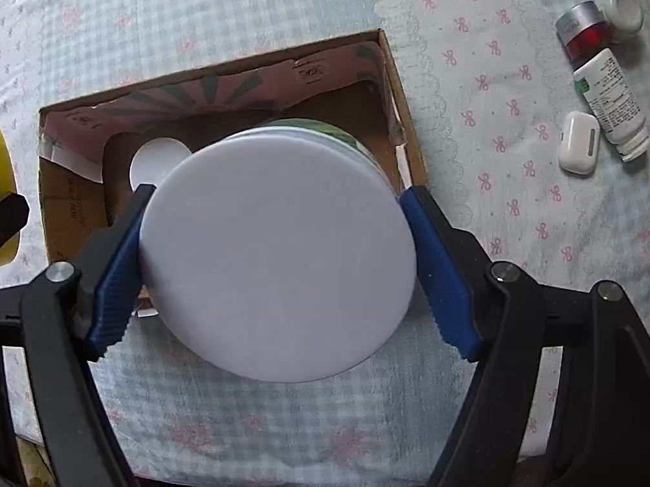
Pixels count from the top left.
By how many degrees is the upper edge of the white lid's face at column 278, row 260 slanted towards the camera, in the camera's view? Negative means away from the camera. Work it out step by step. Normal (right, down, forward): (-0.06, 0.29, -0.96)
Result: 19
